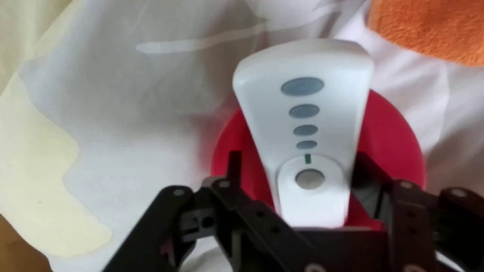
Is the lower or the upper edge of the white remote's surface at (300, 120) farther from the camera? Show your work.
Normal (right, down, forward): x=-0.09, y=0.64, z=-0.76
Result: lower
